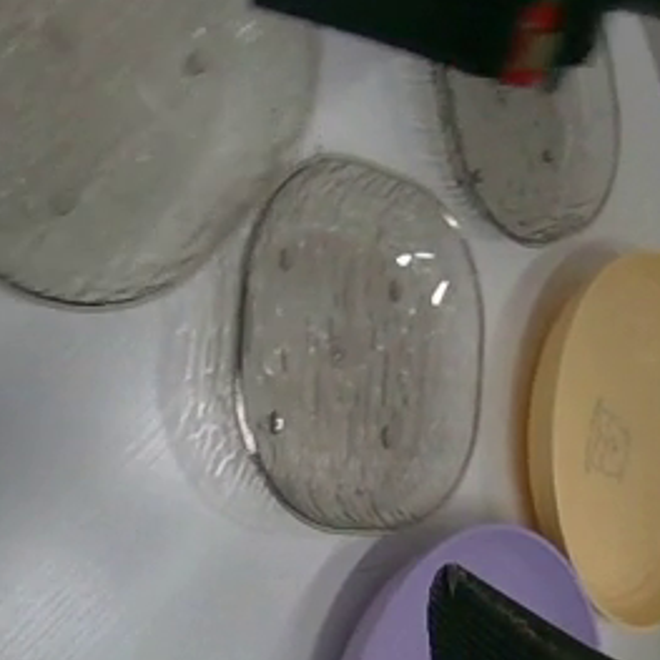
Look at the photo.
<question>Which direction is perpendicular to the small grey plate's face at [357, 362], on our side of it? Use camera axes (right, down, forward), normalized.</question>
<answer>(0.74, -0.09, -0.67)</answer>
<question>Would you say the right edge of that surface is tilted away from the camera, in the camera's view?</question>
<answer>Yes</answer>
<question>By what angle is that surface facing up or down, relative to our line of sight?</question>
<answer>6° up</answer>
